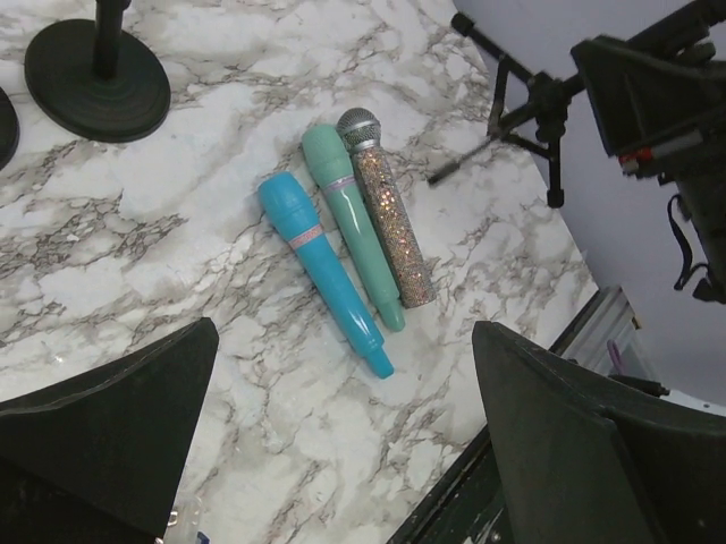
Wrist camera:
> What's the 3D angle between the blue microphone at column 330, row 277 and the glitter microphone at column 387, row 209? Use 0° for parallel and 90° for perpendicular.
13°
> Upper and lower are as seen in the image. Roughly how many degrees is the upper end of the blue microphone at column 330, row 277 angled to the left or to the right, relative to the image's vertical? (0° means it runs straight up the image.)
To the left by 30°
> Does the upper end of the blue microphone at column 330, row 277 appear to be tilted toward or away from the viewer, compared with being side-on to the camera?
Toward the viewer
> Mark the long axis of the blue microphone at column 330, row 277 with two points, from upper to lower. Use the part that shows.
column 272, row 177 and column 388, row 376
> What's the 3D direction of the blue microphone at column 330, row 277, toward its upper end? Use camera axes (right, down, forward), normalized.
[-0.48, -0.85, -0.19]
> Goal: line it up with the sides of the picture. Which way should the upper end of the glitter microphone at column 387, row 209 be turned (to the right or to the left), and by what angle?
Turn it to the right by 20°
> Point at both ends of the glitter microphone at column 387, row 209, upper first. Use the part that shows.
column 350, row 109 and column 422, row 304
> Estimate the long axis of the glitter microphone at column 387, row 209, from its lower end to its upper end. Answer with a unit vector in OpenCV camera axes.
[-0.35, -0.94, -0.04]
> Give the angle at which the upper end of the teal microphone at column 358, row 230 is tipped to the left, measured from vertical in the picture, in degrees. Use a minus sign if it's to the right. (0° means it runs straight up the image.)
23
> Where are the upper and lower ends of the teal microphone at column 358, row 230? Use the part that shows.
column 314, row 126 and column 399, row 330
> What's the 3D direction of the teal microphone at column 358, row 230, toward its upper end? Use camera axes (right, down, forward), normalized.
[-0.38, -0.92, -0.10]
